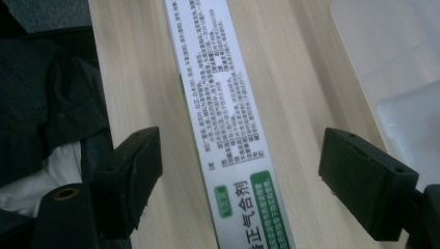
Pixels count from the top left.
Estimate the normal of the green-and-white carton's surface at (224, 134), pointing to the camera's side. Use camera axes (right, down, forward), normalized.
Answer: (0.07, -0.18, -0.98)
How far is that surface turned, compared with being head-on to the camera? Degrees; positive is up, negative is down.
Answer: 8
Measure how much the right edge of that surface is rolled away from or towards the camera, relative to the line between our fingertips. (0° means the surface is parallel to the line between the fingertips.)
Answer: Away from the camera by 4°.
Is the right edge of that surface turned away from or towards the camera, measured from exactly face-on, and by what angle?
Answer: Away from the camera by 5°.
